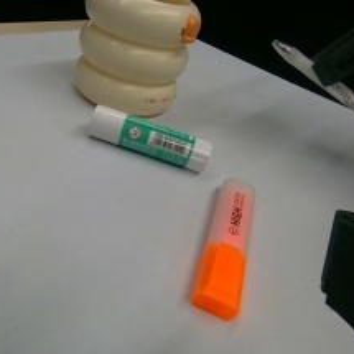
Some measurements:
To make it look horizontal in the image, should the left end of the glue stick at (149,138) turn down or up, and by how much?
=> Turn it down by 18 degrees.
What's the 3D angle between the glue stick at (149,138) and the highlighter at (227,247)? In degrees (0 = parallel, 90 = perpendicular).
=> 84 degrees.
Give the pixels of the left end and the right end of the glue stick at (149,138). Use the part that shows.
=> (90,119) and (208,157)
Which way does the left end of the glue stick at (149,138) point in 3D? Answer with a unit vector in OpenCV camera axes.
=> [-0.94, -0.32, -0.06]
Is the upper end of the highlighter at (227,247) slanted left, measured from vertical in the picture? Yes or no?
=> No.
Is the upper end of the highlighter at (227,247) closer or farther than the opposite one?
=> Farther.
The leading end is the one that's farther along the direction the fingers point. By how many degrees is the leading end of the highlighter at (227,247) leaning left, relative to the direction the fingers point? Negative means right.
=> -22
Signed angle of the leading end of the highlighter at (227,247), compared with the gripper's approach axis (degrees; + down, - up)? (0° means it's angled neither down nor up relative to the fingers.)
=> -19
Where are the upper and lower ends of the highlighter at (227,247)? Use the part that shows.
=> (240,179) and (213,316)
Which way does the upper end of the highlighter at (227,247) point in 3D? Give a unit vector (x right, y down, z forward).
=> [0.23, -0.51, 0.83]
